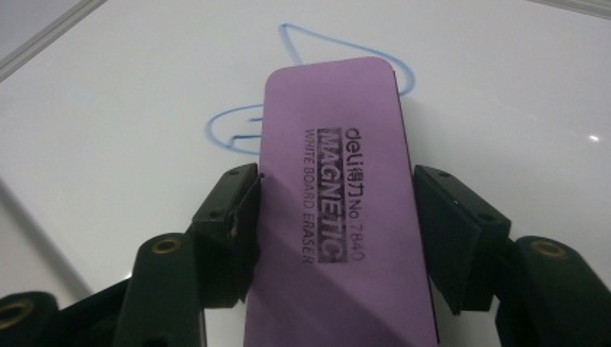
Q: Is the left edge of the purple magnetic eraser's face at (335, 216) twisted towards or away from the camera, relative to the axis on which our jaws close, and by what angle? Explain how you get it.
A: Normal (right, down, forward): [-0.16, -0.40, -0.90]
Line between the fingertips: [1.00, 0.01, 0.01]
Result: 10 degrees away from the camera
